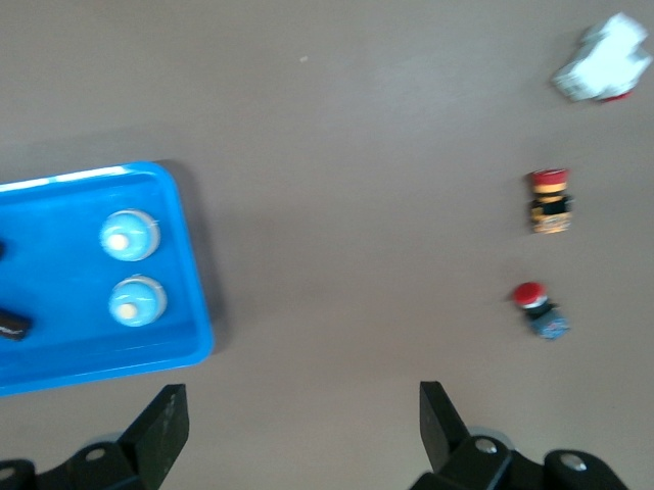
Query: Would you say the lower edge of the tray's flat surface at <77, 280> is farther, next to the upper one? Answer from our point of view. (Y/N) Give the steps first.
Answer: Normal (right, down, forward): x=0.03, y=0.21, z=-0.98
Result: Y
